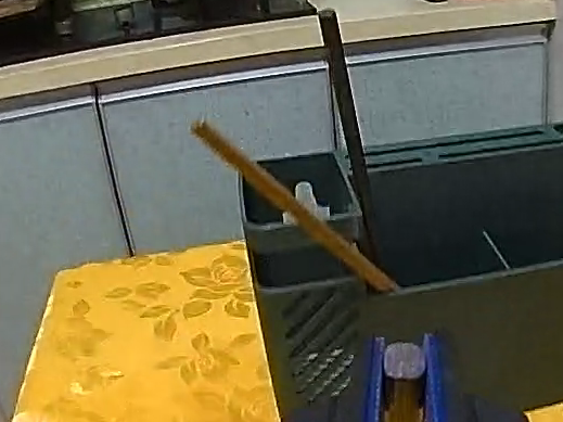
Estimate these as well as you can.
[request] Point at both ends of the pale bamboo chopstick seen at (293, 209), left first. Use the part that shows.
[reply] (195, 122) and (394, 294)
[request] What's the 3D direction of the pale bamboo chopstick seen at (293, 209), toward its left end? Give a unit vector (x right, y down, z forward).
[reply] x=-0.59, y=-0.50, z=-0.63
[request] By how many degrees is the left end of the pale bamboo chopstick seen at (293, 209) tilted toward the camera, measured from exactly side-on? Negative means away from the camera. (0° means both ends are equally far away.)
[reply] 42
